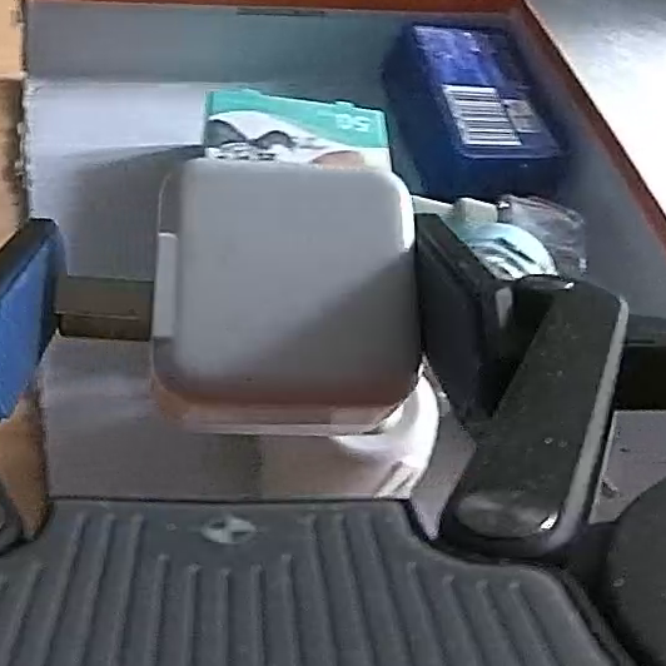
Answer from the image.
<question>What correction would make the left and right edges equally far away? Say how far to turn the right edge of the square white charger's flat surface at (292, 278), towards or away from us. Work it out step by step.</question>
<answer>Normal (right, down, forward): (0.08, -0.34, -0.94)
Result: Turn it 2 degrees towards us.</answer>
